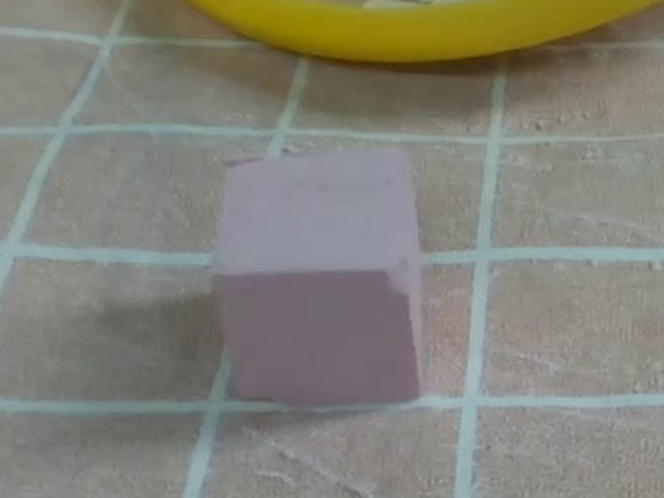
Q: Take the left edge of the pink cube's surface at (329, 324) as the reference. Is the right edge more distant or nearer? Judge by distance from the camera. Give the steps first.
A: Normal (right, down, forward): [-0.11, 0.67, -0.73]
Result: Nearer
